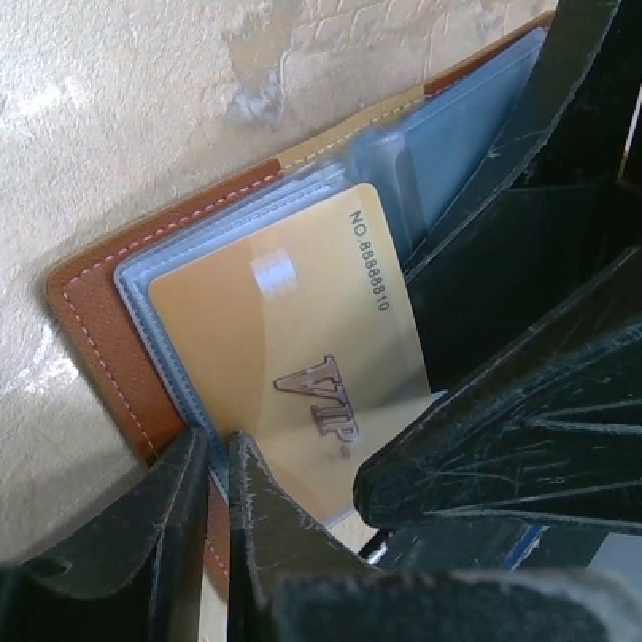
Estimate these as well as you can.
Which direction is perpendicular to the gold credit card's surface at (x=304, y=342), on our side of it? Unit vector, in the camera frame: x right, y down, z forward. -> (0.32, 0.35, -0.88)
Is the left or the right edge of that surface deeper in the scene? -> Right.
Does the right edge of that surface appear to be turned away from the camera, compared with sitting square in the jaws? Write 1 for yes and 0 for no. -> 1
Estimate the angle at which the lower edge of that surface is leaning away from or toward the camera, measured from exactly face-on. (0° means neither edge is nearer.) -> Away by 23°.
